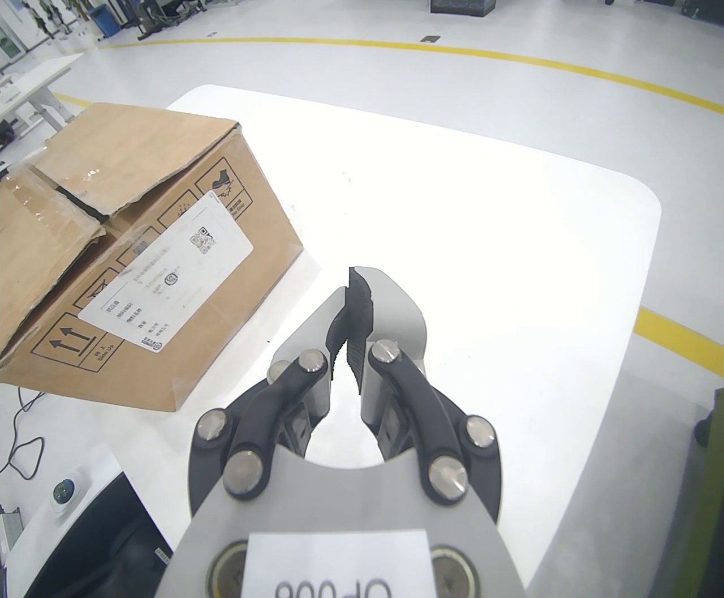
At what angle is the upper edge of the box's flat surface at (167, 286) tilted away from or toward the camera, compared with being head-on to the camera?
Toward the camera by 22°.

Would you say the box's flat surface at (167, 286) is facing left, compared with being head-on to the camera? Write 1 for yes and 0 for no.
0

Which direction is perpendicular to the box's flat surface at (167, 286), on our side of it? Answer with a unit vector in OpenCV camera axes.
(0.81, 0.38, -0.44)

